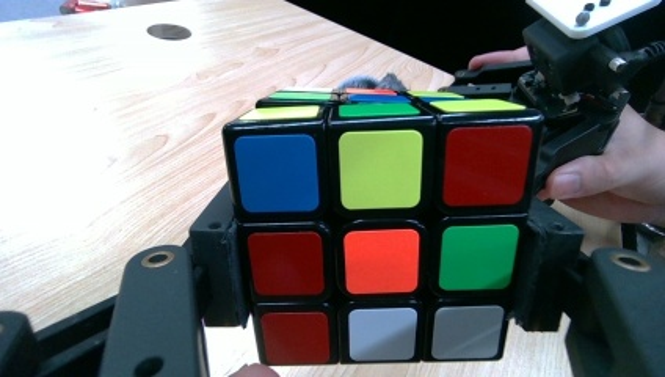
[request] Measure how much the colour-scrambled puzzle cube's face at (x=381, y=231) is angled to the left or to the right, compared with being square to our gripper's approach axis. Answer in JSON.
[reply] {"direction": "left", "degrees": 2}
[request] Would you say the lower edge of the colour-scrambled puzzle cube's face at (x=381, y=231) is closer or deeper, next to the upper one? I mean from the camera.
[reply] Deeper.
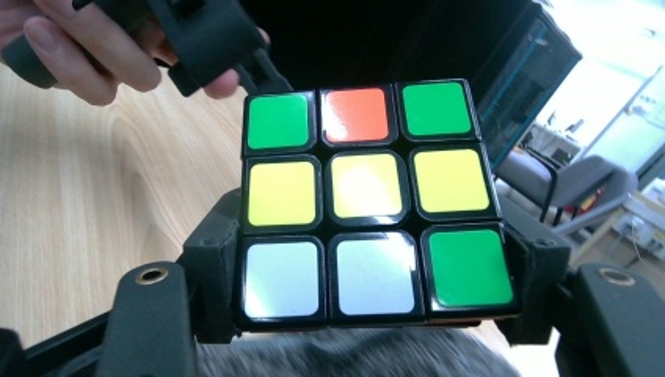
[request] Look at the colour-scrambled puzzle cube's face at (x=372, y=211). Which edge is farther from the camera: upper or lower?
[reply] The upper edge.
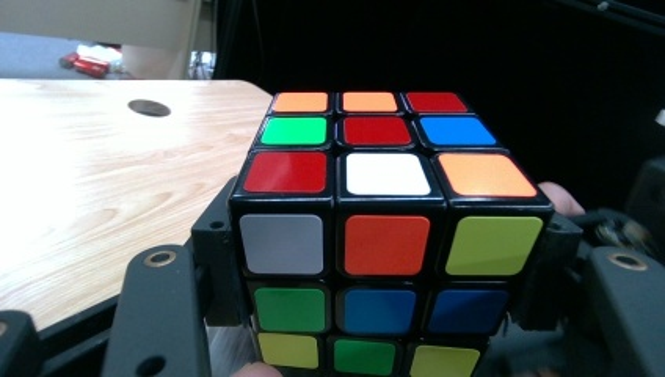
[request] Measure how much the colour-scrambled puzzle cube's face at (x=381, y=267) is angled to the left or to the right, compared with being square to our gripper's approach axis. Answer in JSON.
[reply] {"direction": "left", "degrees": 3}
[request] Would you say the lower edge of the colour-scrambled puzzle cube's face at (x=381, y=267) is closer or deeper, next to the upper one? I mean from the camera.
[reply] Deeper.
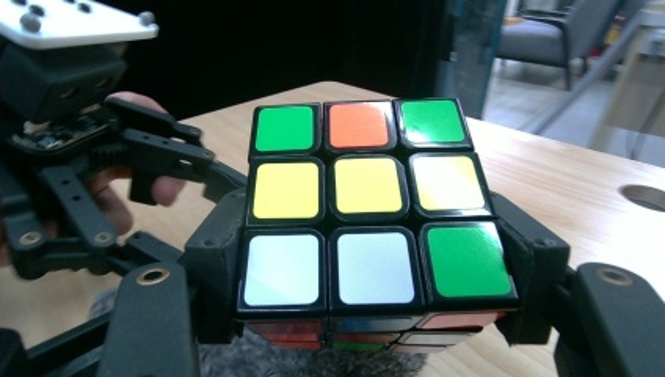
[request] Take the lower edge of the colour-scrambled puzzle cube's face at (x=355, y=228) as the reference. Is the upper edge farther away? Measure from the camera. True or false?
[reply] True.
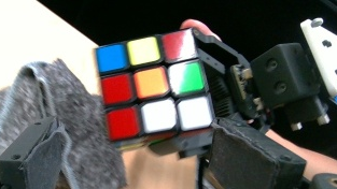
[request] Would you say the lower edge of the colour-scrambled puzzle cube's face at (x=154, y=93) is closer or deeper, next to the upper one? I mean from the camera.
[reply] Closer.
